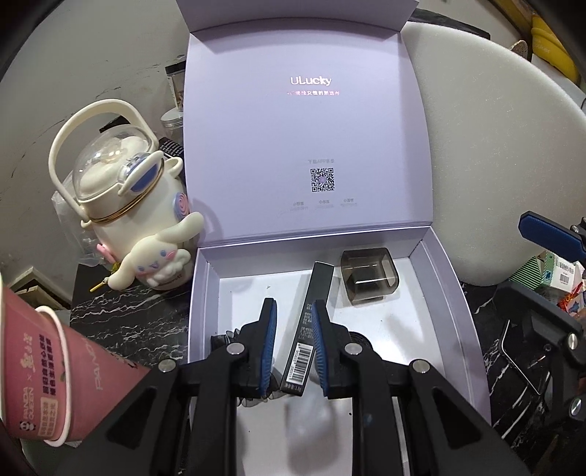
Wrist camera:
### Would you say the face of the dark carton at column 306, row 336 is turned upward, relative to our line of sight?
Yep

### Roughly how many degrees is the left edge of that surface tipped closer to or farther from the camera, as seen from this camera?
4 degrees closer to the camera

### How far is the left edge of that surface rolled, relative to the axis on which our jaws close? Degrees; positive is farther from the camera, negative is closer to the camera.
1

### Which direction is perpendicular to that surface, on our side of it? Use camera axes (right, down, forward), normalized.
(0.01, -0.60, -0.80)

